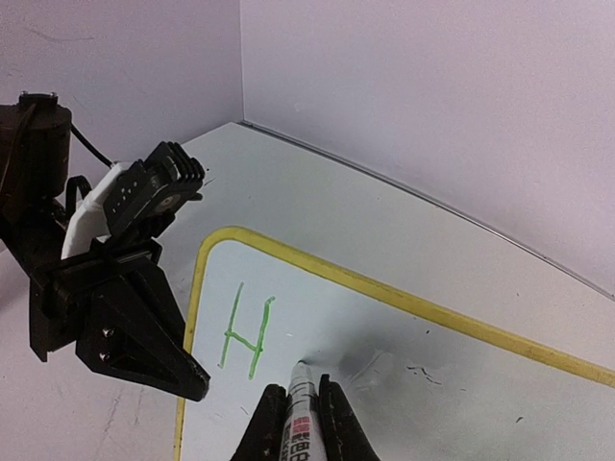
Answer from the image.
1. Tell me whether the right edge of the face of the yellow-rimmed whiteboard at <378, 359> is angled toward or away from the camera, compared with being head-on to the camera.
toward
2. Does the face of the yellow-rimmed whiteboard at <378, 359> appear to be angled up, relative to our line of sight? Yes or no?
no
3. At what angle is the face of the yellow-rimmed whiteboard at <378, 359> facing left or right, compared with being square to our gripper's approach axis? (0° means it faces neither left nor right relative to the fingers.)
24 degrees left
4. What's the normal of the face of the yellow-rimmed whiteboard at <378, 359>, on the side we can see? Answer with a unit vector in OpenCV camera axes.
(-0.37, 0.13, -0.92)
